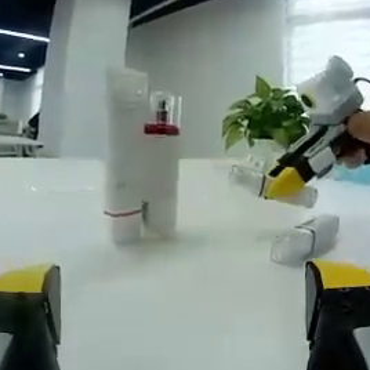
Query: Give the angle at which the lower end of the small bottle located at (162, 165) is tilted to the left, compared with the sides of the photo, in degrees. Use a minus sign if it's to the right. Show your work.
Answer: Ends: lower (161, 238); upper (163, 91)
Result: 1
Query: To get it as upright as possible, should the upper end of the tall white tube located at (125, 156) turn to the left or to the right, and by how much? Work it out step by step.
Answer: Ends: upper (130, 68); lower (123, 243)
Axis, lower to upper (right, down, forward): [0.05, -0.99, -0.16]
Up: [0.06, -0.99, -0.16]
Result: turn it 1° to the right
